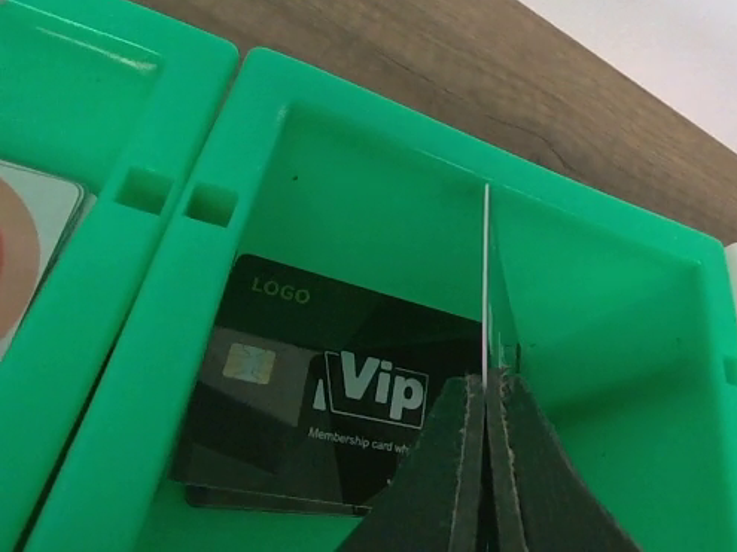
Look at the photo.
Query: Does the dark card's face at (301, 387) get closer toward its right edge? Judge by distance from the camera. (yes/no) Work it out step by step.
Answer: Normal (right, down, forward): (0.30, -0.30, -0.91)
Result: no
